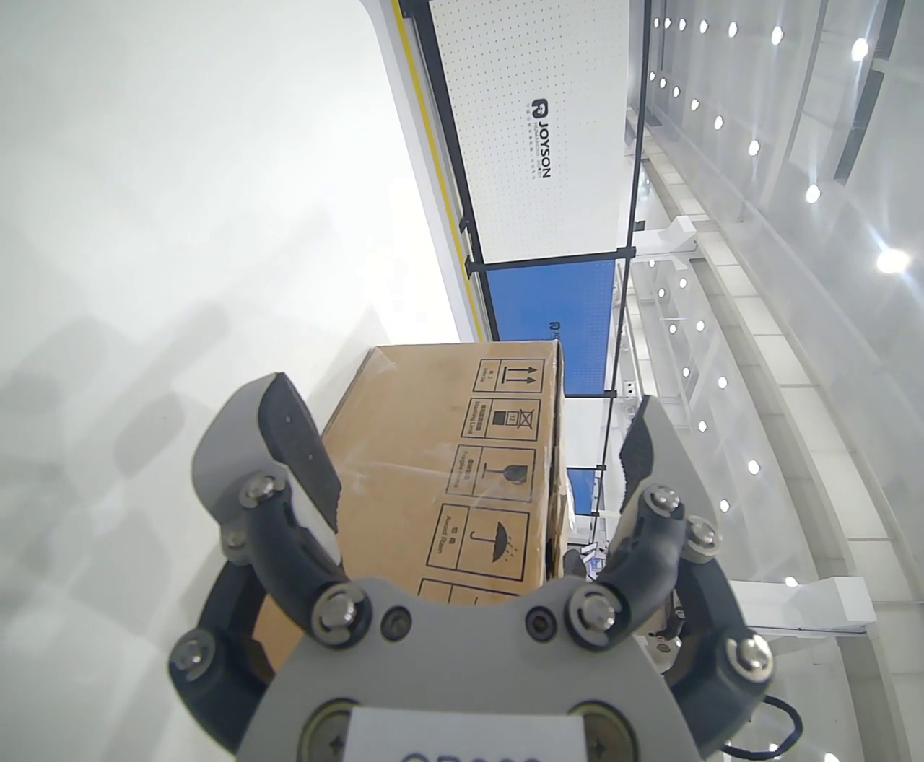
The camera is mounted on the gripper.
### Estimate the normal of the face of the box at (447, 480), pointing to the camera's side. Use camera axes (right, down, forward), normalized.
x=-0.24, y=-0.67, z=-0.70

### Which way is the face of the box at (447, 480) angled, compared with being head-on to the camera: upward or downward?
Up.

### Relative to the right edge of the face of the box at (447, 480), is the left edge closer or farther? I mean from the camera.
Farther.

